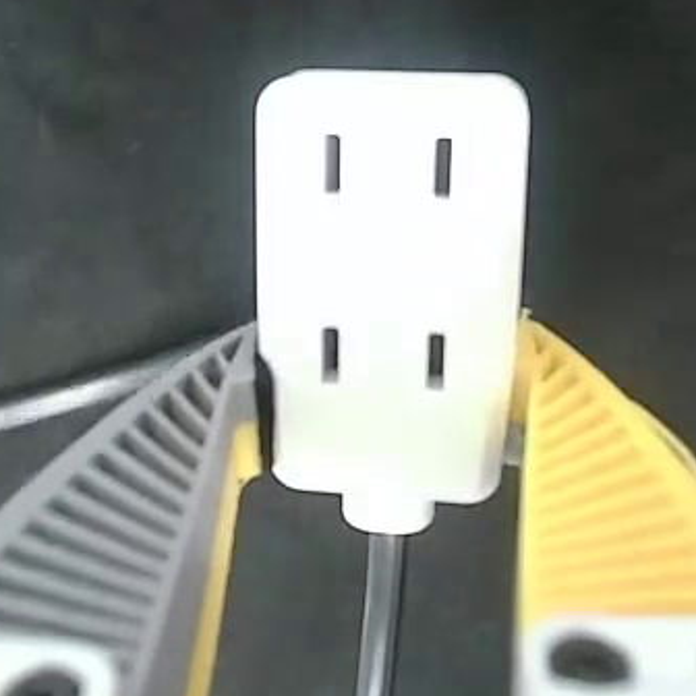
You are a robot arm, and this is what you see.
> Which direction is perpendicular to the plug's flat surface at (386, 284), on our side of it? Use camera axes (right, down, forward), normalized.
(-0.12, 0.33, -0.94)
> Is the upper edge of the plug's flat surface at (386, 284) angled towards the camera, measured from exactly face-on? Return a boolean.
true
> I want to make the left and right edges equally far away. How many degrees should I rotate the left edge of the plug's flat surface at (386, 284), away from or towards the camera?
turn it towards the camera by 5°
